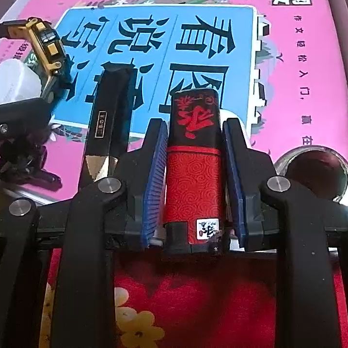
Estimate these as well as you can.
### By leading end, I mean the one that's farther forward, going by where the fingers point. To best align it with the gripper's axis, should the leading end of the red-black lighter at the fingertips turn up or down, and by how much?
turn it down by 29 degrees

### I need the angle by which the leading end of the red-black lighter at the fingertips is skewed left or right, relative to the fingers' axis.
0 degrees

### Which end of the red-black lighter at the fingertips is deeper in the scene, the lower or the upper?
upper

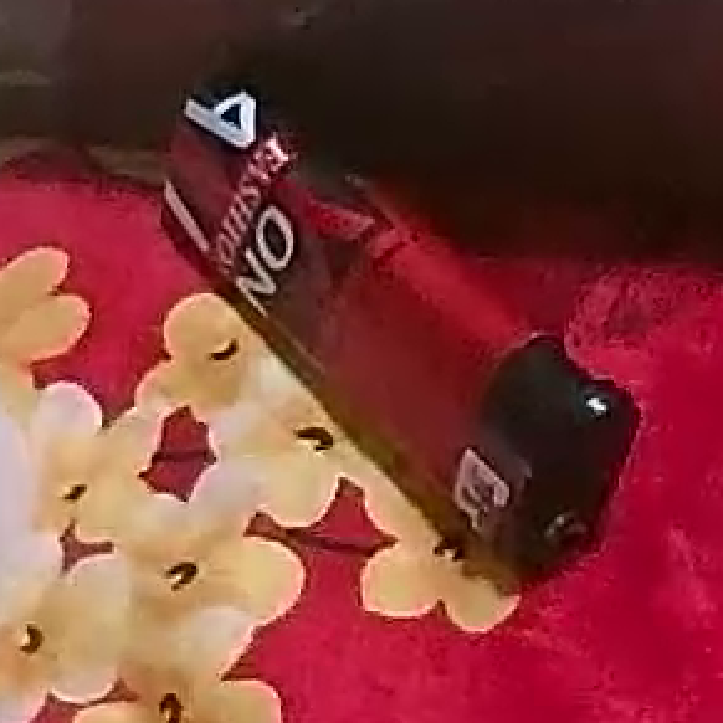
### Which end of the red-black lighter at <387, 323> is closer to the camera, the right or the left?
right

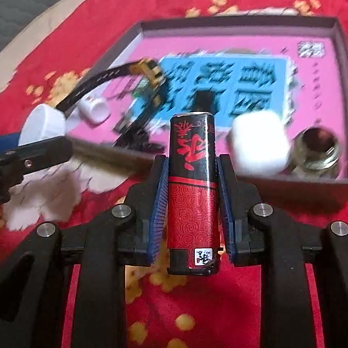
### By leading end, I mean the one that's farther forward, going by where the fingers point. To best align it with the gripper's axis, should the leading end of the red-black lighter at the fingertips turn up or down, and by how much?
turn it down by 42 degrees

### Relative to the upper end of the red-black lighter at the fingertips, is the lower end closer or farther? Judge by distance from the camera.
closer

